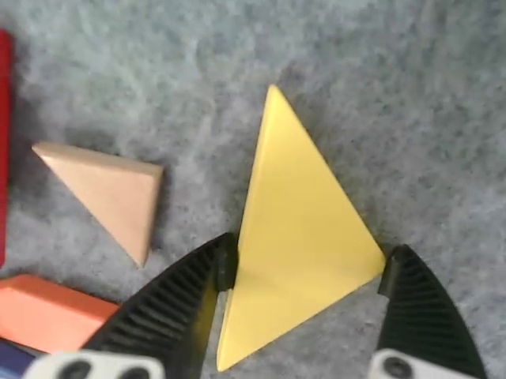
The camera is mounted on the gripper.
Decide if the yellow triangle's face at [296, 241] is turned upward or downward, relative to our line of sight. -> down
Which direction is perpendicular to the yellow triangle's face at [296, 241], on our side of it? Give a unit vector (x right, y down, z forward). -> (0.07, 0.43, -0.90)
